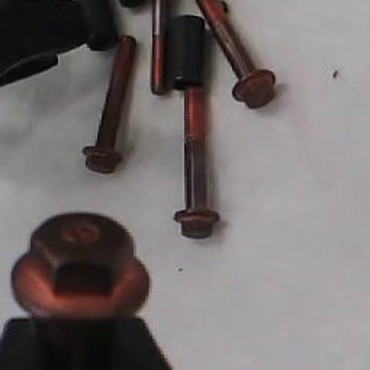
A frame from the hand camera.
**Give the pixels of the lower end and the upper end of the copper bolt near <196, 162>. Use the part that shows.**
<197, 238> and <194, 86>

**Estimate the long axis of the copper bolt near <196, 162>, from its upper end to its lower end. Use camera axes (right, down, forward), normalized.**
x=0.01, y=0.94, z=-0.35

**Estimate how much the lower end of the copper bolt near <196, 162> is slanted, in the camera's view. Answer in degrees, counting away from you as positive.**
-23

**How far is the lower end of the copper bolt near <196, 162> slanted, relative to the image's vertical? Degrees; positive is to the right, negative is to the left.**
1

